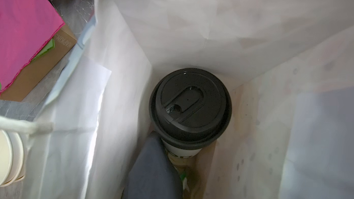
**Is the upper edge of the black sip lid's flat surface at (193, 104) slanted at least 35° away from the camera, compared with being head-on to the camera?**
no

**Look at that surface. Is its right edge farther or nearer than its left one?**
farther

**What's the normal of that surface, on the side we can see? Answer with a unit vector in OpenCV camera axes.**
x=0.11, y=-0.42, z=-0.90

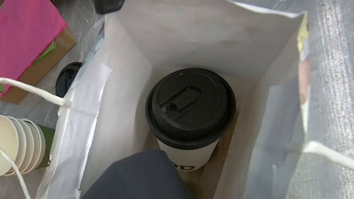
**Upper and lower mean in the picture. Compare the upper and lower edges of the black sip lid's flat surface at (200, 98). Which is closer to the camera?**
lower

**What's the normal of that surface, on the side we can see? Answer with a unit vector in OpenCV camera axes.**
x=0.05, y=-0.48, z=-0.88

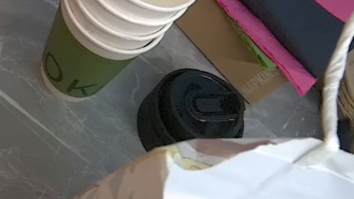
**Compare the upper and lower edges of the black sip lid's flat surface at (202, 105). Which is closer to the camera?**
lower

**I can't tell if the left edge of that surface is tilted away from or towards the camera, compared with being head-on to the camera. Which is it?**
towards

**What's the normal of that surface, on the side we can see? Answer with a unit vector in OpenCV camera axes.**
x=0.41, y=-0.47, z=-0.78

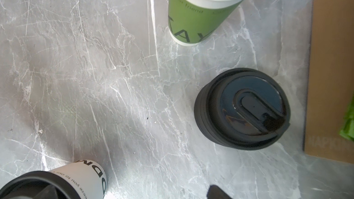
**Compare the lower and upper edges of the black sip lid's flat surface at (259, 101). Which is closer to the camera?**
lower

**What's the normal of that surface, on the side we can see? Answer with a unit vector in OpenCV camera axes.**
x=0.12, y=-0.22, z=-0.97

